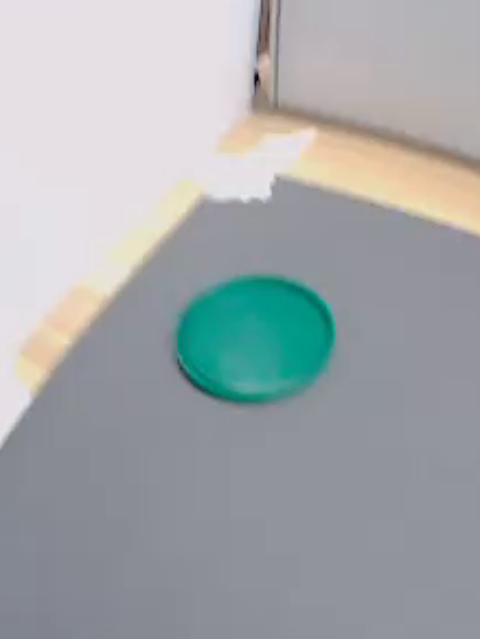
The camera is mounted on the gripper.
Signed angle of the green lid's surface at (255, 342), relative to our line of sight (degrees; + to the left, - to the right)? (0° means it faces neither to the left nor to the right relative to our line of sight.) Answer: 2
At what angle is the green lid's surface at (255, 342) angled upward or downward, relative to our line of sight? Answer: up by 39°
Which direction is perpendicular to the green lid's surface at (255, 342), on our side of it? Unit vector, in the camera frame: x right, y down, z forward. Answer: (-0.05, -0.66, -0.75)
